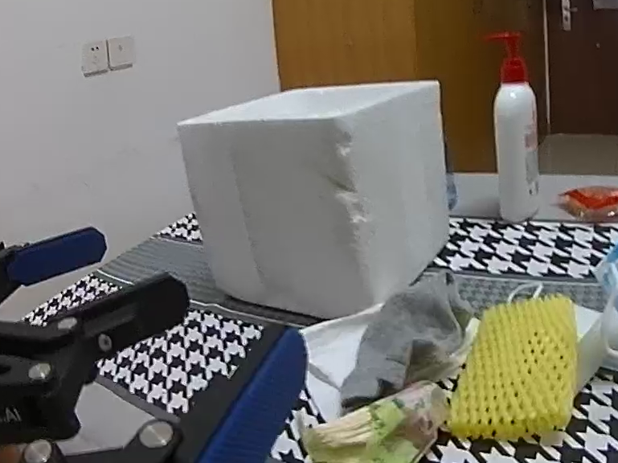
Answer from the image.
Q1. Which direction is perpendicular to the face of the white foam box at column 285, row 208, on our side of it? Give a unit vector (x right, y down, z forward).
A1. [-0.57, 0.40, -0.72]

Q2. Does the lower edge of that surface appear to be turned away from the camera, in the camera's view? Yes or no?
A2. Yes.

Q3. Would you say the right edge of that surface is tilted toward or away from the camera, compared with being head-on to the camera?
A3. Toward the camera.

